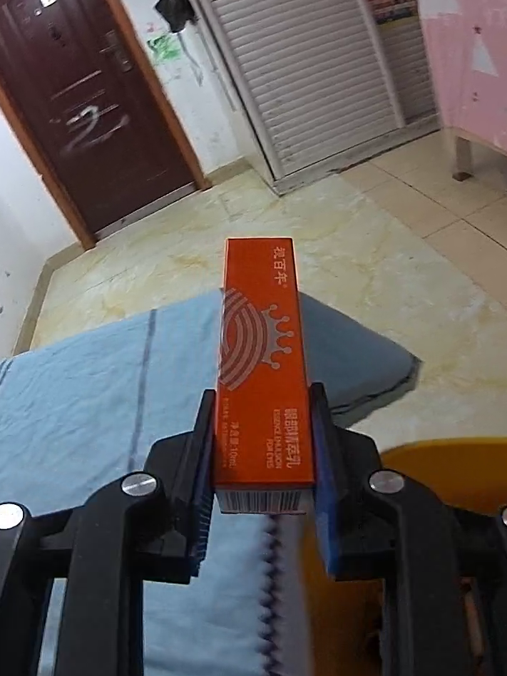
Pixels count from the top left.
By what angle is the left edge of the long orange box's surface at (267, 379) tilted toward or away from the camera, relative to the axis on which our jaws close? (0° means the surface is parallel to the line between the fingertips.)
toward by 5°

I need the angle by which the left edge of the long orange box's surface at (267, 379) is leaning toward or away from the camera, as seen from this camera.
toward by 7°

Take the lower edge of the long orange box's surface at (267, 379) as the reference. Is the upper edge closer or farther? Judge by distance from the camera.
farther

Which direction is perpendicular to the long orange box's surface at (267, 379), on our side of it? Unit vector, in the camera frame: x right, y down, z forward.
x=0.08, y=-0.64, z=-0.77

